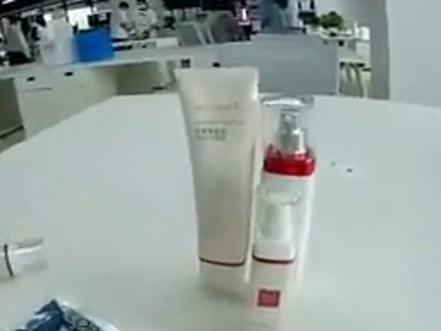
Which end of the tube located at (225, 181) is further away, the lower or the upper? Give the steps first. Ends: upper (219, 68); lower (222, 294)
Axis, lower to upper (right, down, forward): x=-0.02, y=-0.95, z=-0.30
Result: lower
